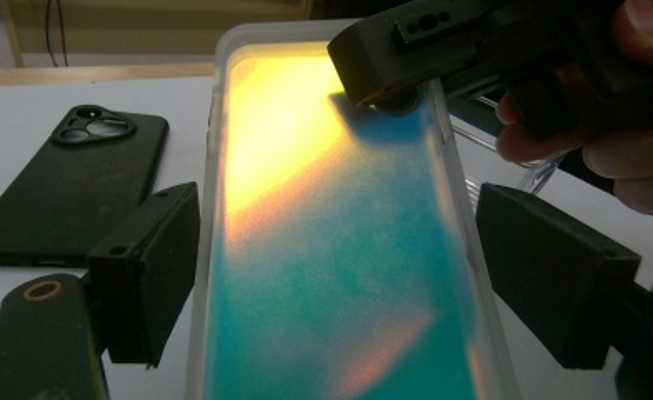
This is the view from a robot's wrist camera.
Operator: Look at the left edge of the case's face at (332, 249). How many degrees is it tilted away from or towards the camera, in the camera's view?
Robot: towards by 3 degrees
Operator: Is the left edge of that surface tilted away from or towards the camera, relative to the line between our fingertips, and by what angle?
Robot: away by 2 degrees
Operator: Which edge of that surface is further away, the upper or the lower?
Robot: upper
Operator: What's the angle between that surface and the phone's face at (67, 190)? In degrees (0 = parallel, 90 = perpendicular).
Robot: 34 degrees
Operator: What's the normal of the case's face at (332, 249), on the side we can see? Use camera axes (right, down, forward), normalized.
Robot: (0.03, -0.36, -0.93)
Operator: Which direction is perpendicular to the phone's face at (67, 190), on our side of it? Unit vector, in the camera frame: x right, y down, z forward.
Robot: (0.23, -0.78, -0.58)
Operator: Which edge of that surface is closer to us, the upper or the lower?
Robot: lower
